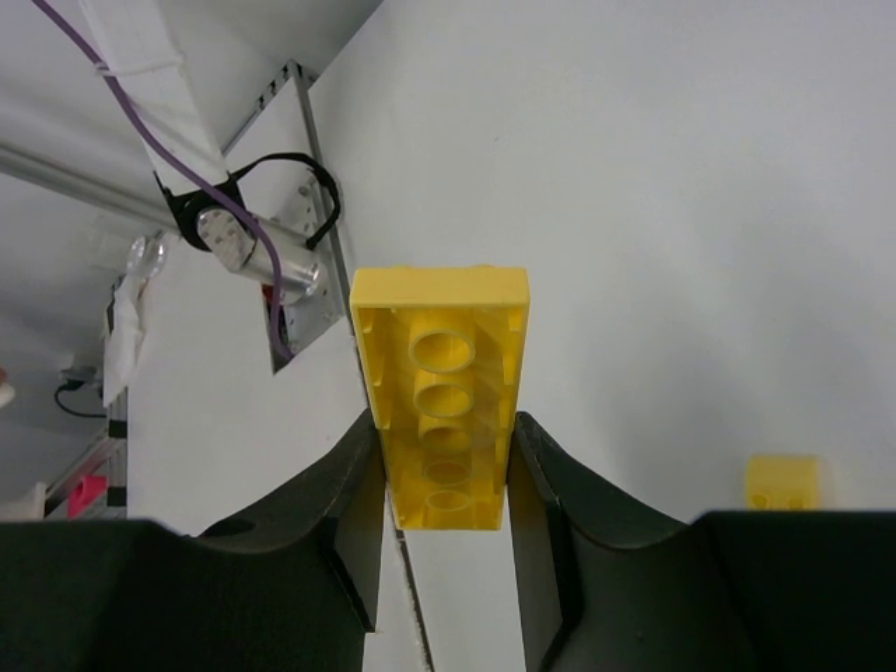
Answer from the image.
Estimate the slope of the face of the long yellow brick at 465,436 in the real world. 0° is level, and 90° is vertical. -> 68°
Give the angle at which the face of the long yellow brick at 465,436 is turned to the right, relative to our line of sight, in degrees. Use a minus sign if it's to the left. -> 2
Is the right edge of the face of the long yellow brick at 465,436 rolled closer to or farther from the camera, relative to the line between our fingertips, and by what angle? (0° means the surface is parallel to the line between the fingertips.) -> 0°
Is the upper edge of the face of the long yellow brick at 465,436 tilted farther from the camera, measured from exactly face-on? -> no
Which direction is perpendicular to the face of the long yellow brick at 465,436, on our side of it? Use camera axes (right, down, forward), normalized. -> [0.00, 0.69, -0.73]
